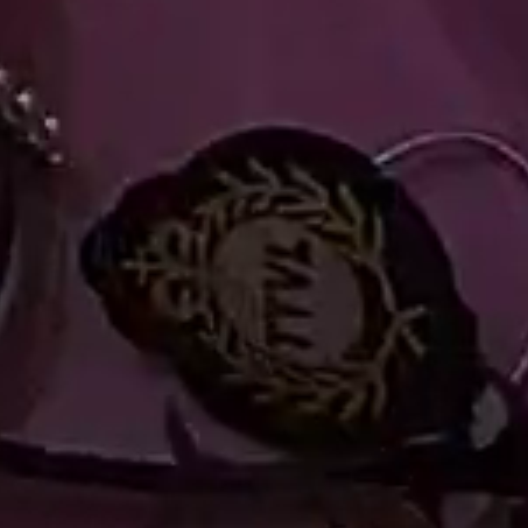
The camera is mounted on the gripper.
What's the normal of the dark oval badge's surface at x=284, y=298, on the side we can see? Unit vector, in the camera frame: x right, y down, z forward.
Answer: [-0.43, 0.25, -0.87]
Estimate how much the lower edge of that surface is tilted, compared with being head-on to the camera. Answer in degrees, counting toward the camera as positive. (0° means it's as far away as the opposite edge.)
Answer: -17
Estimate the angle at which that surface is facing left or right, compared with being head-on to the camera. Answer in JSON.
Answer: {"direction": "left", "degrees": 26}
